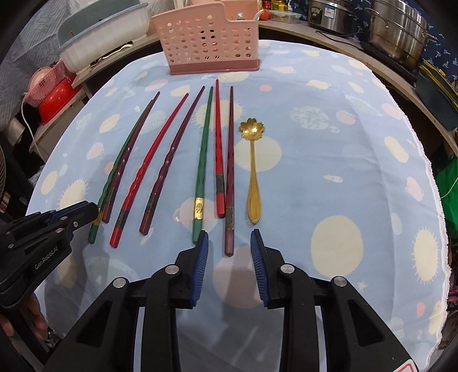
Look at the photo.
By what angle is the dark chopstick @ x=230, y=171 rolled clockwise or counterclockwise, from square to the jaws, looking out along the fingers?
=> clockwise by 1 degree
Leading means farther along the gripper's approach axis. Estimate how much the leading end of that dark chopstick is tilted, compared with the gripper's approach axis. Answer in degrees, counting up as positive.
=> 47
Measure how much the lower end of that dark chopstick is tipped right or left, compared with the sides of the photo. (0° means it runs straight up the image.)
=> left by 1 degree
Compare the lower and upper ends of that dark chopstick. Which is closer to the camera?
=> lower
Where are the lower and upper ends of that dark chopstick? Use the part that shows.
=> x=229, y=256 and x=231, y=86
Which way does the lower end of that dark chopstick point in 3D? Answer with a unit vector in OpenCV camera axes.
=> x=-0.02, y=0.86, z=-0.50
